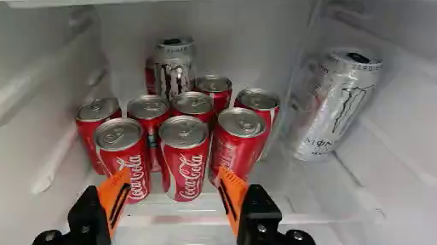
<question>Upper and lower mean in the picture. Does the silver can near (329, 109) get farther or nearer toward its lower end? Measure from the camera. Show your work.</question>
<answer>Ends: lower (300, 159); upper (362, 49)
Axis, upper to lower (right, down, forward): x=-0.13, y=0.81, z=0.57
Result: farther</answer>
